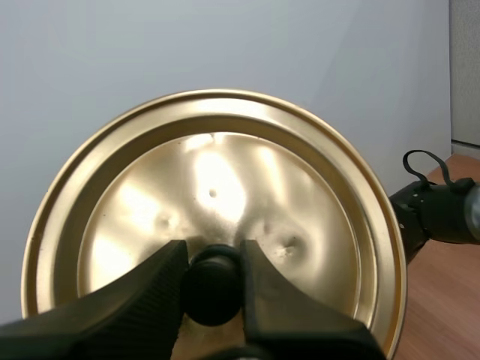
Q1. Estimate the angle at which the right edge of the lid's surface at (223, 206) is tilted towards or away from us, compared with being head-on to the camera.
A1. 3 degrees towards.

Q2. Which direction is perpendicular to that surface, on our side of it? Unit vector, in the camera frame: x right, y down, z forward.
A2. x=0.00, y=-0.11, z=-0.99

